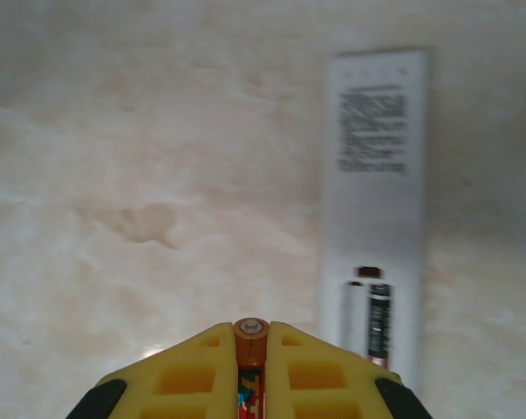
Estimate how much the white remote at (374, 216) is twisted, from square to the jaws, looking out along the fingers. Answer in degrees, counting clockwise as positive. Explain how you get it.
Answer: Ends: upper (379, 50); lower (367, 382)
Axis, lower to upper (right, down, forward): x=0.05, y=-1.00, z=0.04
Fingers: x=-0.05, y=-0.43, z=0.90
Result: 3
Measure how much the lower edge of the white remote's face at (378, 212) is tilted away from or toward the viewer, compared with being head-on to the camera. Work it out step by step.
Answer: Normal (right, down, forward): x=-0.24, y=-0.06, z=-0.97
Result: Toward by 3°.
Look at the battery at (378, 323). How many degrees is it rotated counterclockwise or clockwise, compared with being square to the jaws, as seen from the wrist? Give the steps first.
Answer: Ends: upper (380, 283); lower (376, 366)
Axis, lower to upper (right, down, forward): x=0.06, y=-1.00, z=0.05
Fingers: x=-0.05, y=-0.43, z=0.90
Result: CW by 4°.
